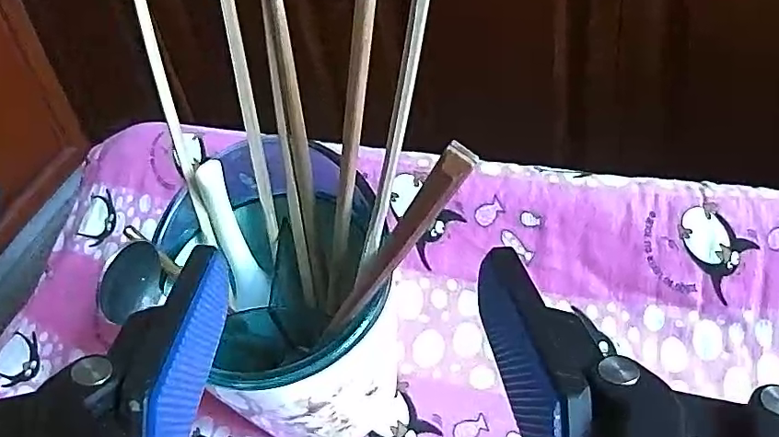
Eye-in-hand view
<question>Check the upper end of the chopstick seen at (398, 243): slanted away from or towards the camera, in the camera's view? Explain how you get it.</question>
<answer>Ends: upper (466, 148); lower (328, 336)
Axis, lower to upper (right, down, forward): (0.40, -0.60, -0.69)
Result: towards the camera</answer>
